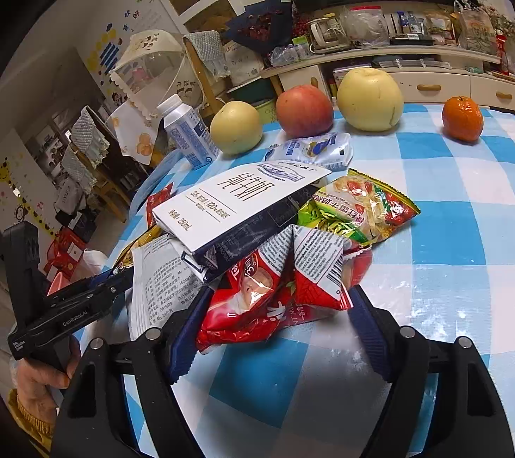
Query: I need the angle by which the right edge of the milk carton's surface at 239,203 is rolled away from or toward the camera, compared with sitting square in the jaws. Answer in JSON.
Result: {"direction": "away", "degrees": 6}
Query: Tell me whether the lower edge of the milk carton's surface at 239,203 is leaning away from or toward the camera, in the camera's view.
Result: Toward
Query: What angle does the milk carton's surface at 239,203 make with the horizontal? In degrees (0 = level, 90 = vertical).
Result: 28°
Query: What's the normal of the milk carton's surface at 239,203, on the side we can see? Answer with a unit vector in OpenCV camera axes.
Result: x=0.02, y=-0.74, z=-0.68
